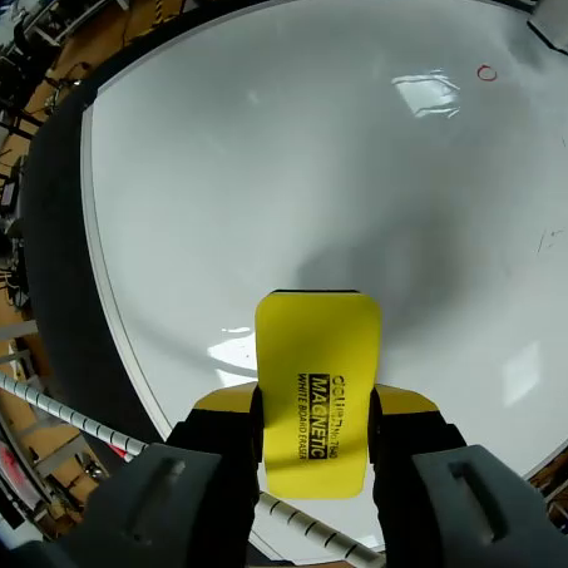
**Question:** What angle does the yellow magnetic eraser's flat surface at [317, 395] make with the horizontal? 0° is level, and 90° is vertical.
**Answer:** 3 degrees

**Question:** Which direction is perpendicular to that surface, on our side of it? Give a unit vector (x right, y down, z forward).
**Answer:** (-0.12, 0.00, -0.99)

